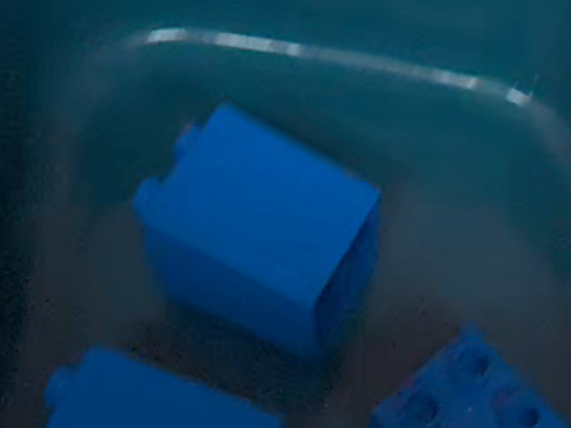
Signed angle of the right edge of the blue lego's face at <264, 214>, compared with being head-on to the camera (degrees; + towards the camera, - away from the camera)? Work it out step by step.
Normal (right, down, forward): [-0.03, -0.49, -0.87]
Result: 3

